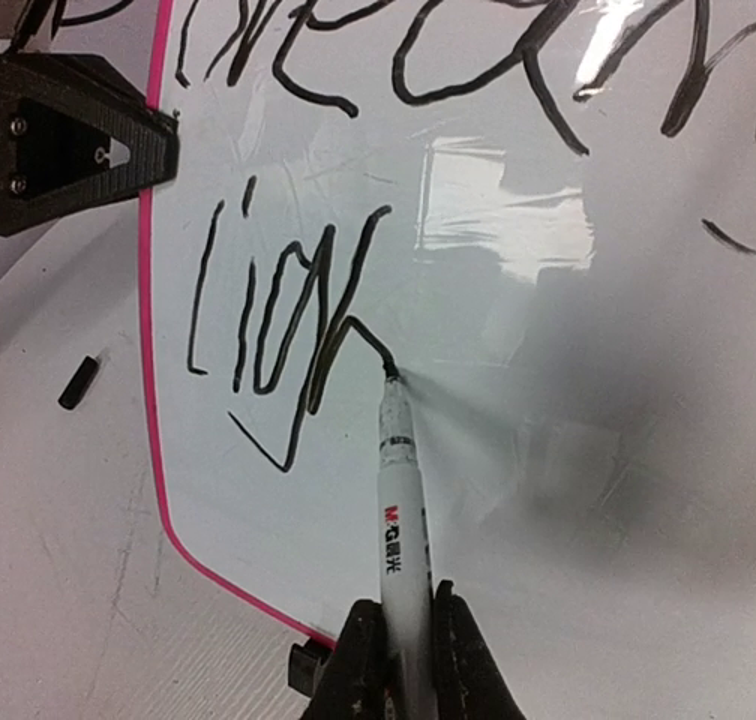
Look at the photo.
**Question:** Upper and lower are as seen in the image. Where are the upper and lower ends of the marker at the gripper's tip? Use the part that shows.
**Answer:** <392, 366> and <417, 719>

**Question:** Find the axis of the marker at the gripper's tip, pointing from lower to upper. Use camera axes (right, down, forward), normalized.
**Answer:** x=-0.02, y=-0.63, z=0.77

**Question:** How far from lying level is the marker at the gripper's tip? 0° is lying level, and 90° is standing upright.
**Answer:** 19°

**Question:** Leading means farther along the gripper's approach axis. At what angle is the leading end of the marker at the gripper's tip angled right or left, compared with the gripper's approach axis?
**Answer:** left by 3°

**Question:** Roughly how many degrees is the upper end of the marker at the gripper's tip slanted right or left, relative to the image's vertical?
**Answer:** left by 4°

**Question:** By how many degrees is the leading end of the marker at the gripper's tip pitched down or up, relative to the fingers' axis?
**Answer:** up by 13°

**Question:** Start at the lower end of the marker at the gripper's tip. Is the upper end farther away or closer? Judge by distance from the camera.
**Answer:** farther away

